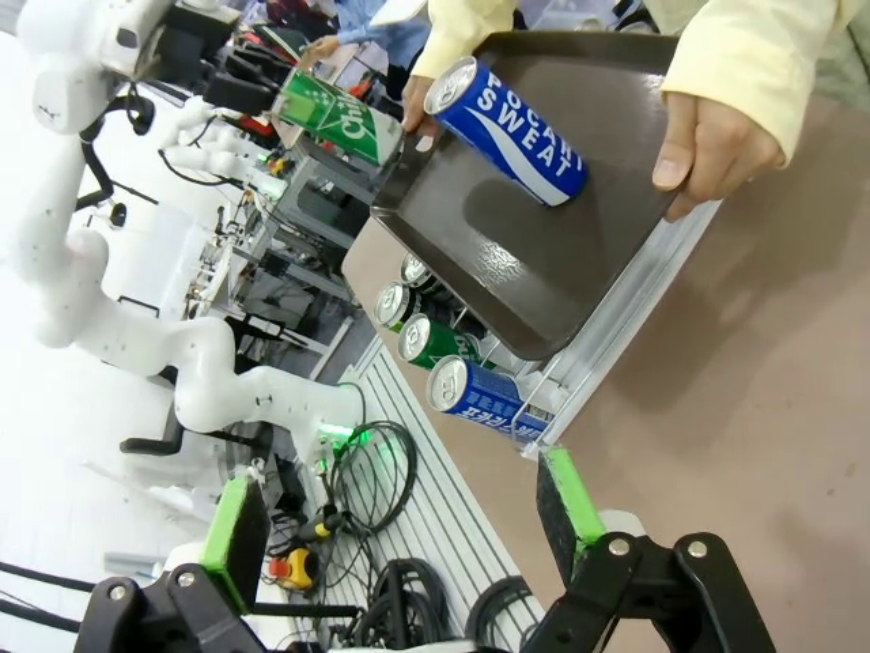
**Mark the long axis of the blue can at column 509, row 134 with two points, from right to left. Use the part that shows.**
column 576, row 196 and column 439, row 76

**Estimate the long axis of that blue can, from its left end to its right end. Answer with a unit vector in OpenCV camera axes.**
x=0.75, y=0.44, z=0.49

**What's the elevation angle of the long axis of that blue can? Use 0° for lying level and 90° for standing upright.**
83 degrees

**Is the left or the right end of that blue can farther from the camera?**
the right end

